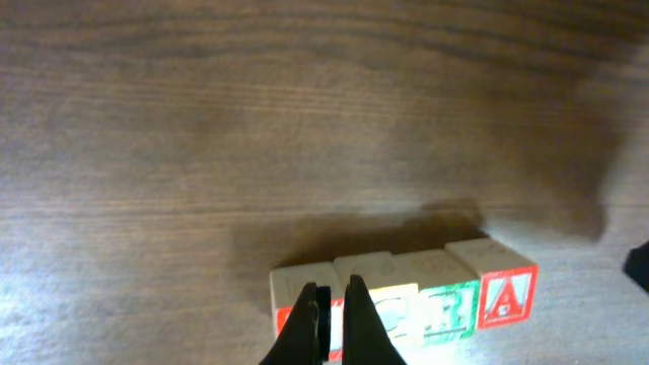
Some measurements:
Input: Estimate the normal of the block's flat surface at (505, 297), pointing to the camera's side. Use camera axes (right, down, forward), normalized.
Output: [0.23, 0.23, -0.95]
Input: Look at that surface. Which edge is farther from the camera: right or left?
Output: Right.
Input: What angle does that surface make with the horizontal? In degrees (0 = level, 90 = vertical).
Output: 1°.
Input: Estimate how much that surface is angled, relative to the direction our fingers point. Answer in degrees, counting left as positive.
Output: -14
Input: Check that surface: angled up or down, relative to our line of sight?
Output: Down.
